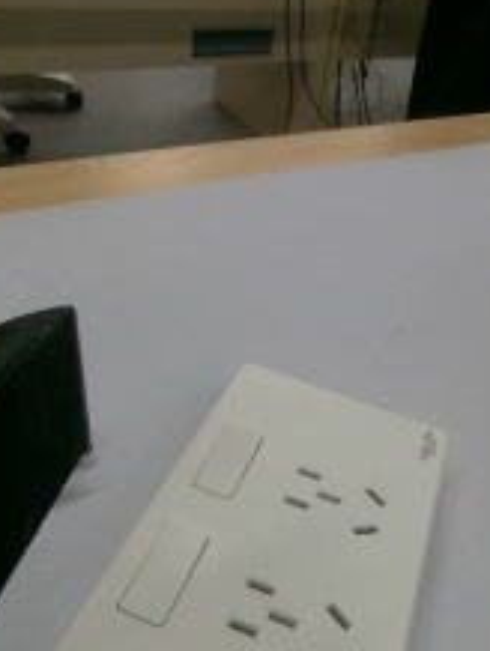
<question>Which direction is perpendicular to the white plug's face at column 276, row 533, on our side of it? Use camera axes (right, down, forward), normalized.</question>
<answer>(0.11, -0.77, -0.63)</answer>
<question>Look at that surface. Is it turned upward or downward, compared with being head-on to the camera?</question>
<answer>upward</answer>
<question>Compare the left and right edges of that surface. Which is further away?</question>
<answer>the right edge</answer>
